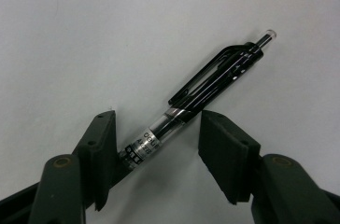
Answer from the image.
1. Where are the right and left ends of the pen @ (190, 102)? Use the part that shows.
(269, 27) and (124, 164)
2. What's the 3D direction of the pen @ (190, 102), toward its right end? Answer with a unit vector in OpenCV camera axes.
[0.72, -0.69, 0.07]
